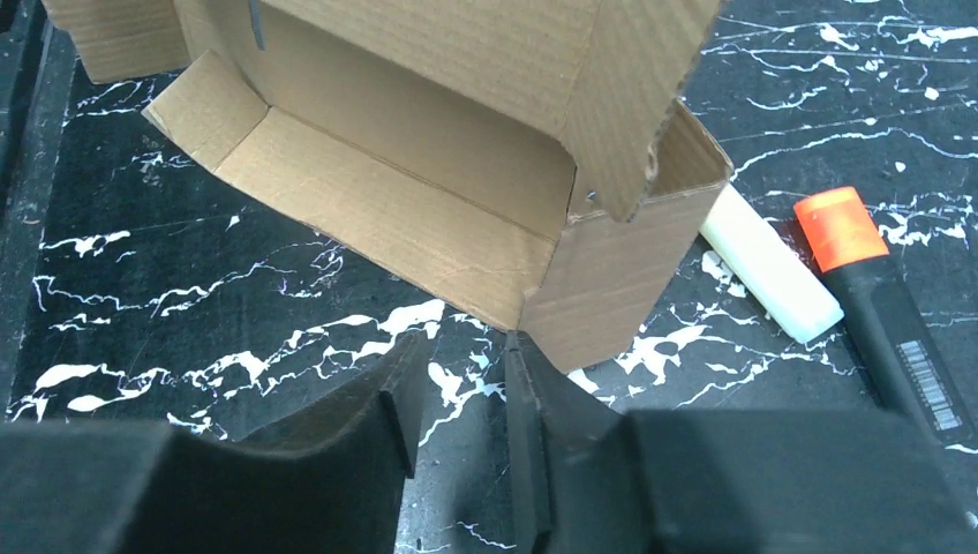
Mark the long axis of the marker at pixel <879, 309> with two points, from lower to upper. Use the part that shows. <944, 444> and <822, 192>
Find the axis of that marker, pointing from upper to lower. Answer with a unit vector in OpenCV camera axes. (0.22, 0.92, -0.31)
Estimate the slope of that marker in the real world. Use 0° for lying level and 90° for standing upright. 3°
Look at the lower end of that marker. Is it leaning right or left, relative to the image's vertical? right
